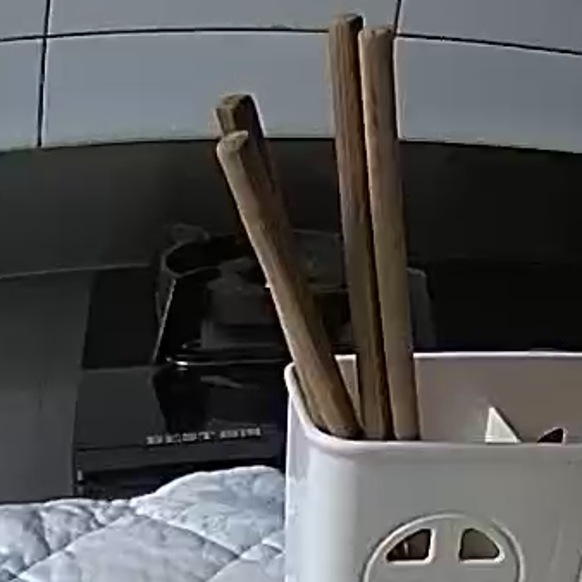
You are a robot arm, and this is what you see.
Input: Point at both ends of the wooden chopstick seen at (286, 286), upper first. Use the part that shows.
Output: (233, 131) and (342, 441)
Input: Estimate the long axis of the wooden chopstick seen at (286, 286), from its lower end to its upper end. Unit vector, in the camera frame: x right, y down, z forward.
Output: x=-0.28, y=-0.76, z=-0.58
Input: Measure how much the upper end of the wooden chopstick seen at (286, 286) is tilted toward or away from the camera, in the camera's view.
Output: 36 degrees toward the camera
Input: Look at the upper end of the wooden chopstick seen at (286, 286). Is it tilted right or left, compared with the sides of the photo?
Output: Left
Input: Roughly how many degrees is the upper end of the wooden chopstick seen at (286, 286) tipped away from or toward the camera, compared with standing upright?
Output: 21 degrees toward the camera
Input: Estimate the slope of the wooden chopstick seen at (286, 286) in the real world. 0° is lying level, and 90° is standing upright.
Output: 63 degrees
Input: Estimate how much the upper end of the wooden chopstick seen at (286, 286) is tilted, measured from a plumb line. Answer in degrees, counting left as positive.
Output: 19
